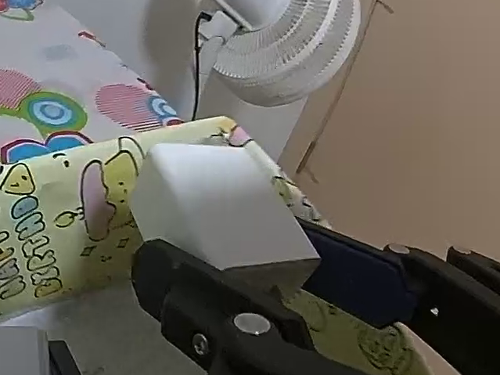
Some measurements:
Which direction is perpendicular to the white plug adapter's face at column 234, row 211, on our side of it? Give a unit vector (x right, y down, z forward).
x=0.44, y=-0.70, z=-0.55

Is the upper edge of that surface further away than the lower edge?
Yes

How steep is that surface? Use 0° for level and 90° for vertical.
2°

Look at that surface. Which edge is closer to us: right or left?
Left

